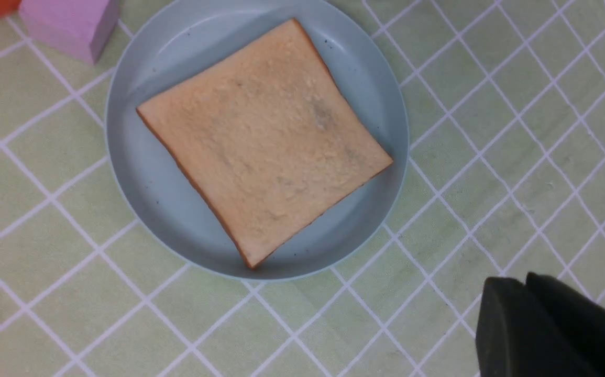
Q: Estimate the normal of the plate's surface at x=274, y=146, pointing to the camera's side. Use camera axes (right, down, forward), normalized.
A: (0.24, -0.14, -0.96)
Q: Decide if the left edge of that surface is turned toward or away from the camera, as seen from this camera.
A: toward
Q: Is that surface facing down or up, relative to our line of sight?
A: up
